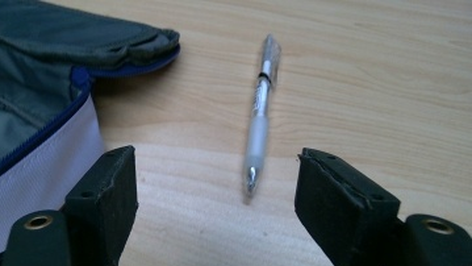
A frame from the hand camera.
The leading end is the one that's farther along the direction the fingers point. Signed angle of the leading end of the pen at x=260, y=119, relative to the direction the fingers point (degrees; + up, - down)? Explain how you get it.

Ends: upper x=273, y=35; lower x=247, y=196
Axis, lower to upper (right, down, forward): x=0.16, y=-0.75, z=0.64
Fingers: x=-0.15, y=-0.23, z=0.96
Result: 38

